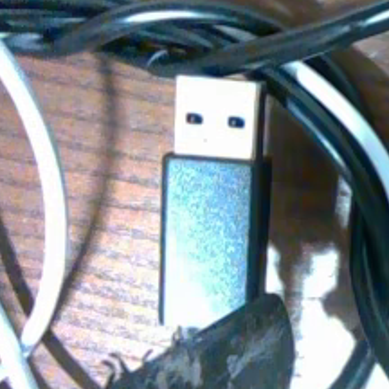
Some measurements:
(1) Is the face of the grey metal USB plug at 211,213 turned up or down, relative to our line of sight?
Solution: down
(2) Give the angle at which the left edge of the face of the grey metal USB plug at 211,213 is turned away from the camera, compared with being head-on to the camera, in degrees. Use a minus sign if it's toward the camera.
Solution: 29
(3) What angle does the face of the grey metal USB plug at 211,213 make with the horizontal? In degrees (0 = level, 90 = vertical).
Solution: 2 degrees
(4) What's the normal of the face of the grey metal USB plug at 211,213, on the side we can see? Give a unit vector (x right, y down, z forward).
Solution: x=-0.50, y=0.16, z=-0.85
